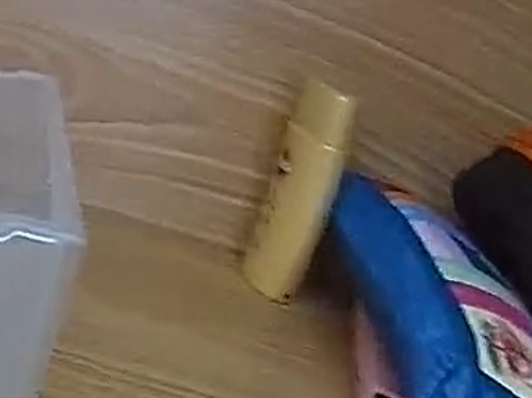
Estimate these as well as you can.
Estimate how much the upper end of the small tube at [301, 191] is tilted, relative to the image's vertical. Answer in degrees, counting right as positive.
18
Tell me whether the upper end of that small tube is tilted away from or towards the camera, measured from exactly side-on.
Towards
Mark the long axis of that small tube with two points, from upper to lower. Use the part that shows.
[333, 83] and [264, 298]
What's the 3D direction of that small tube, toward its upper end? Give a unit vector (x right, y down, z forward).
x=0.33, y=-0.92, z=-0.22
